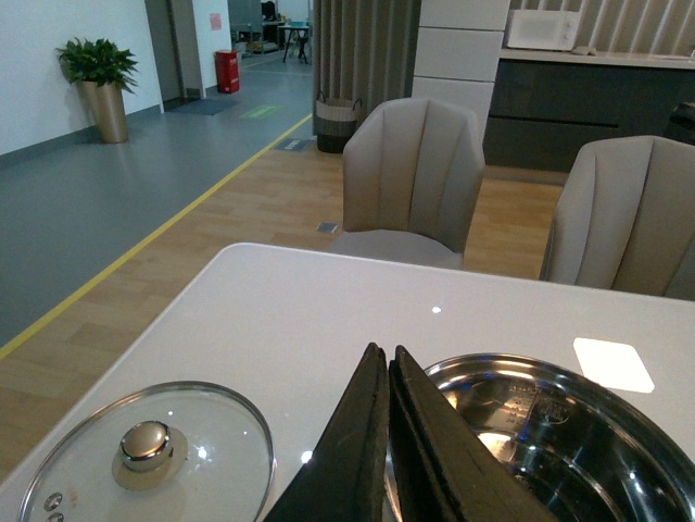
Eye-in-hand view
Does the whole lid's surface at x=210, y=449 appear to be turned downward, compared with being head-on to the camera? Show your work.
Normal (right, down, forward): x=0.07, y=-0.89, z=-0.46
Result: no

